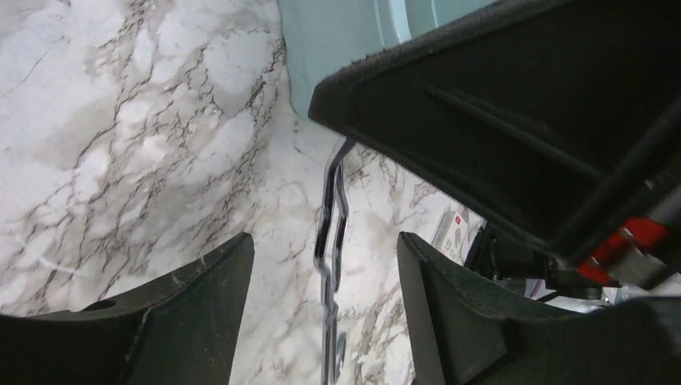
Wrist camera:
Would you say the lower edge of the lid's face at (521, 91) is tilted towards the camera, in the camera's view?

no

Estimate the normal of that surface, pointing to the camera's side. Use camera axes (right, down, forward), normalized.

(-0.37, 0.44, -0.82)

